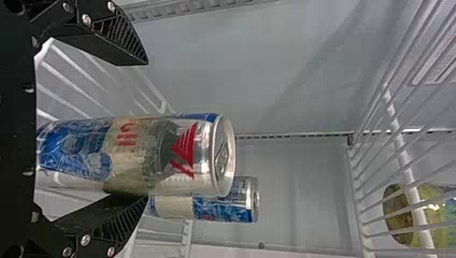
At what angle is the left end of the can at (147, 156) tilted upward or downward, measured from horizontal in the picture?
0°
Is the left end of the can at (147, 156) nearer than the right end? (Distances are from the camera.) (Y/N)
N
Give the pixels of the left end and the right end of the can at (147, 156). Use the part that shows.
(34, 156) and (235, 156)
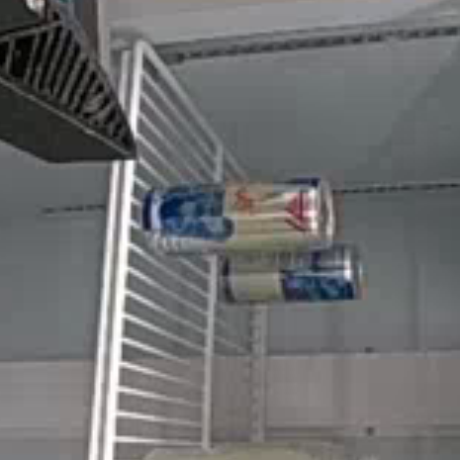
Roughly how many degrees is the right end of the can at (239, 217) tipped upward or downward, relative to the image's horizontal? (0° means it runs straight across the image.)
2° upward
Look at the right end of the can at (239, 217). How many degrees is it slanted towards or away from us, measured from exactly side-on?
18° towards us
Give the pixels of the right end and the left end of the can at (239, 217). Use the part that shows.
(334, 215) and (140, 220)
